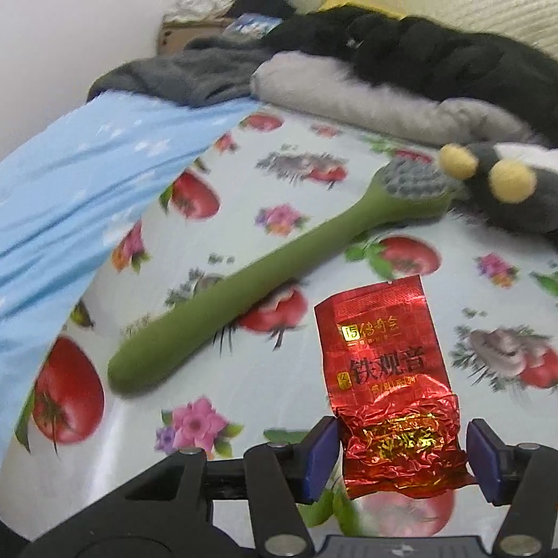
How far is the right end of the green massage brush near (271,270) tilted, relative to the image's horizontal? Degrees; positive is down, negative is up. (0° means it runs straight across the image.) -33
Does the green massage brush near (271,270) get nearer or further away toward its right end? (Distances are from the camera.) Further away
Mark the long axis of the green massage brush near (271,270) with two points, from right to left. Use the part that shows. (445,169) and (111,388)
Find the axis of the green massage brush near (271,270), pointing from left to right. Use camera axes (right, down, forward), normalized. x=0.70, y=-0.47, z=0.54
